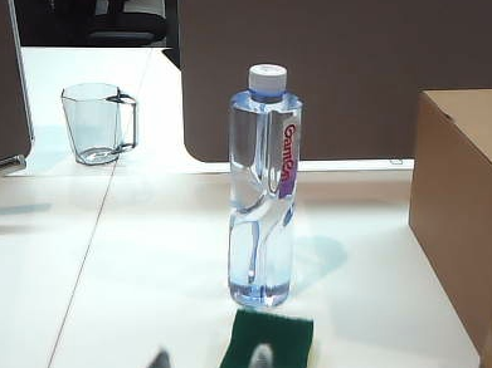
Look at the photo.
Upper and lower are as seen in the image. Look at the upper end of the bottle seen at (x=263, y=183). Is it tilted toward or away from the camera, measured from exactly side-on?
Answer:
Toward.
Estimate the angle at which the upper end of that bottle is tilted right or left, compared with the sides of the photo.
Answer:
3 deg right.
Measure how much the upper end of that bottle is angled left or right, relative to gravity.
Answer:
1 deg right.
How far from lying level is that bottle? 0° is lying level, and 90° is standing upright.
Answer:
89 deg.
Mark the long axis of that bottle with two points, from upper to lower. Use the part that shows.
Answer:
(x=269, y=64) and (x=258, y=306)
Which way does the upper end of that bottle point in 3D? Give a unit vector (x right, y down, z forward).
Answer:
(0.03, -0.89, -0.45)
